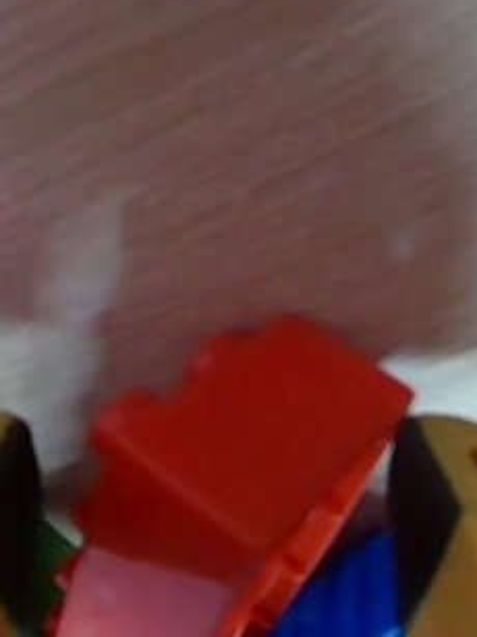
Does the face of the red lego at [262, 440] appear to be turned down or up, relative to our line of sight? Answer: up
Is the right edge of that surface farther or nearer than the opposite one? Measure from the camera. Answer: farther
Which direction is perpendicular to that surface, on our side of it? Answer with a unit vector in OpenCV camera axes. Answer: (0.20, -0.70, -0.68)
